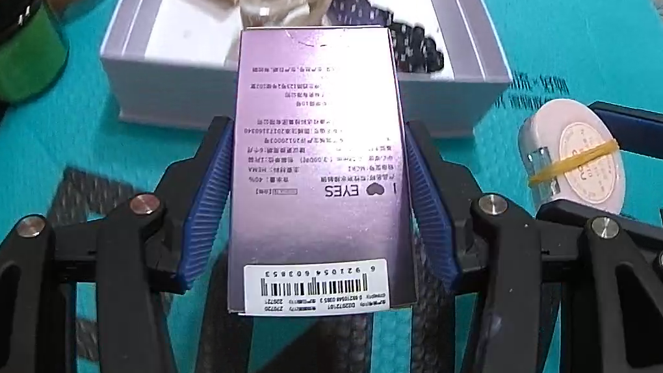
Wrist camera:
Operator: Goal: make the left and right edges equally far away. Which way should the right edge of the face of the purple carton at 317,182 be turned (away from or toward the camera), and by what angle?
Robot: turn it toward the camera by 3°
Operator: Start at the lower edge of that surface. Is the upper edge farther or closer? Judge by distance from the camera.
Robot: farther
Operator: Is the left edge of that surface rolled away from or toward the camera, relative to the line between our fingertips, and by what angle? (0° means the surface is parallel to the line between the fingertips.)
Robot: toward the camera by 1°
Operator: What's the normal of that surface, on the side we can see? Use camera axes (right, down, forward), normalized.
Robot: (0.07, -0.19, -0.98)
